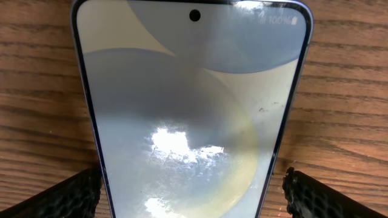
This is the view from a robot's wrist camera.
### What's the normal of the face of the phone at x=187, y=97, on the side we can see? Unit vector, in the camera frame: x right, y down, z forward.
x=0.02, y=0.43, z=-0.90

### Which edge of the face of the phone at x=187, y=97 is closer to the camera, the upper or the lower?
The upper edge

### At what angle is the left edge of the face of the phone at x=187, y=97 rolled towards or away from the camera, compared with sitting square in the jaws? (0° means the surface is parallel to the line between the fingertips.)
Towards the camera by 1°

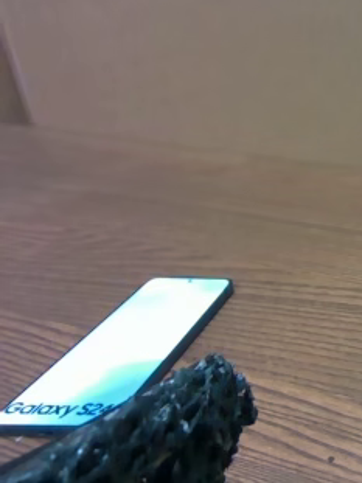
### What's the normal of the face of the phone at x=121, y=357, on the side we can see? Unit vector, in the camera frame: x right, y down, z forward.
x=-0.23, y=-0.88, z=-0.42

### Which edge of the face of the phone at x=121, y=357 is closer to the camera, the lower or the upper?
The lower edge

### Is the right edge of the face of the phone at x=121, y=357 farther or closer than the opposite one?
Closer

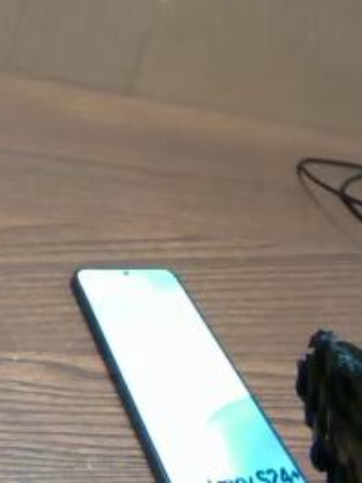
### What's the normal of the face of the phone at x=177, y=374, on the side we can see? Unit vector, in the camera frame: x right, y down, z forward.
x=0.37, y=-0.76, z=-0.53

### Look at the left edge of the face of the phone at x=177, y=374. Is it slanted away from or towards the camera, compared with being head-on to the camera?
Towards the camera

